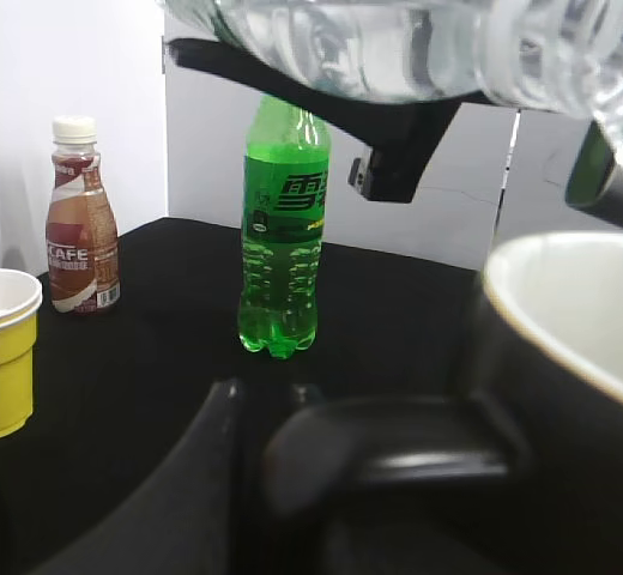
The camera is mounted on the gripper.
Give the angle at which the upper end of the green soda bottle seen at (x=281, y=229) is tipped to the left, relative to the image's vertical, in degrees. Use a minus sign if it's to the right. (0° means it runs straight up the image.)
-5
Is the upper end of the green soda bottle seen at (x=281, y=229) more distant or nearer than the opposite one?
Nearer
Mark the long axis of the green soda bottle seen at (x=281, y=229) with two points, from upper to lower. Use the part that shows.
(x=292, y=97) and (x=271, y=357)
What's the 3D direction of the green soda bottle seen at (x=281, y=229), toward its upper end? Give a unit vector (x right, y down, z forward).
[0.10, -0.91, -0.40]
